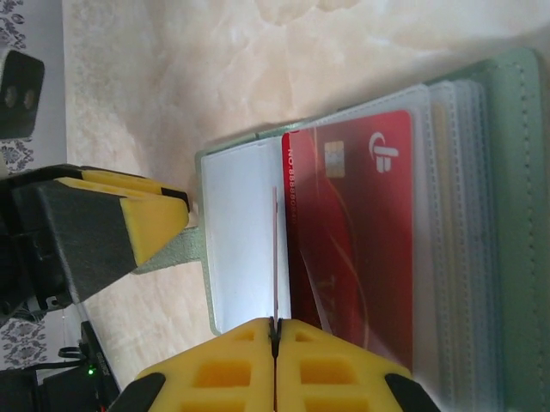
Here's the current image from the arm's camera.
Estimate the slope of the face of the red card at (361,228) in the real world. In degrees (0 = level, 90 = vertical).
2 deg
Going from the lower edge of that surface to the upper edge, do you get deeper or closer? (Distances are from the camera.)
Closer
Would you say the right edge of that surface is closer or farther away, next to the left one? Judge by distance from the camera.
Closer
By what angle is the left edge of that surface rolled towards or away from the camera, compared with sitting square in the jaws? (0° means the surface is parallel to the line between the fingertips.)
Away by 51 deg
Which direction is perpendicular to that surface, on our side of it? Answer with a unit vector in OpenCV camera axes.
(-0.78, 0.08, -0.62)
